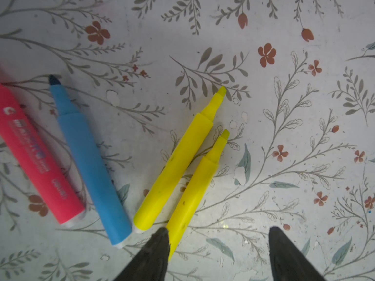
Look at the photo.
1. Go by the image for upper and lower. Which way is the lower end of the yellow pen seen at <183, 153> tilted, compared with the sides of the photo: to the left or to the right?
Left
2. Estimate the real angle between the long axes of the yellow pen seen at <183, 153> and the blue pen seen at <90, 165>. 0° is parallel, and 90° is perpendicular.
51°
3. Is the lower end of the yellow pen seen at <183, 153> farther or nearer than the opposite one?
Farther
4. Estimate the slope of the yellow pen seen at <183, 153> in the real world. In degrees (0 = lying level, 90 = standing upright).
2°
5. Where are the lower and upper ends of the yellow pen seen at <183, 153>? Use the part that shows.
<136, 230> and <224, 86>
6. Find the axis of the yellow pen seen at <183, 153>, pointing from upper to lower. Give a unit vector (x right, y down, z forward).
(-0.53, 0.84, 0.09)
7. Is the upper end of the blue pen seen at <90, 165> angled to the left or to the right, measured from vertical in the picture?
Left
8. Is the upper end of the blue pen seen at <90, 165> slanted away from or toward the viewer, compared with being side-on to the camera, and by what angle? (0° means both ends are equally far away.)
Toward by 2°
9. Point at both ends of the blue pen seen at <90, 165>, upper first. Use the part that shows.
<52, 74> and <125, 244>
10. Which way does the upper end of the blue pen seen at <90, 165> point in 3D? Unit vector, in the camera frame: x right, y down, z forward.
(-0.32, -0.94, -0.09)
